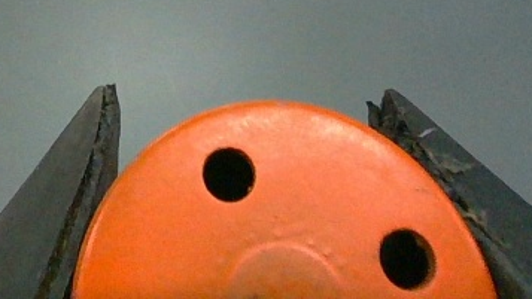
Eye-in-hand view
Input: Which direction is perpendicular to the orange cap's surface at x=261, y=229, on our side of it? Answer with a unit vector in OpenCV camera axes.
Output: [0.10, -0.34, -0.94]
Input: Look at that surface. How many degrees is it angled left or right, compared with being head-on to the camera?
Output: 5 degrees right.
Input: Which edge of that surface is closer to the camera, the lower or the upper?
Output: The lower edge.
